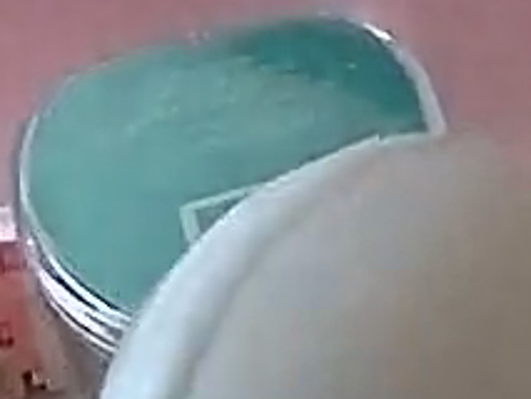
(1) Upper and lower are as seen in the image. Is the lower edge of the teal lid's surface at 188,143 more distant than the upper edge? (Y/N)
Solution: N
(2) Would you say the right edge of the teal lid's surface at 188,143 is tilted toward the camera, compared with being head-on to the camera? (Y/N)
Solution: Y
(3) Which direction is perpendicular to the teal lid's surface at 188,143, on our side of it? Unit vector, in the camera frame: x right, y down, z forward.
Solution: (-0.20, -0.79, -0.57)
